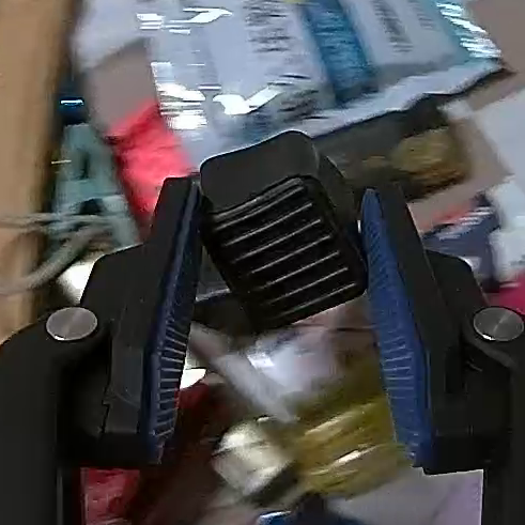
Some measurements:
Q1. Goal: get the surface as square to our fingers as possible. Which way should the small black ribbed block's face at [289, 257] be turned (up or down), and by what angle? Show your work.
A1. Normal (right, down, forward): x=0.02, y=0.52, z=-0.85
Fingers: x=0.03, y=-0.57, z=0.82
Result: Turn it 3 degrees down

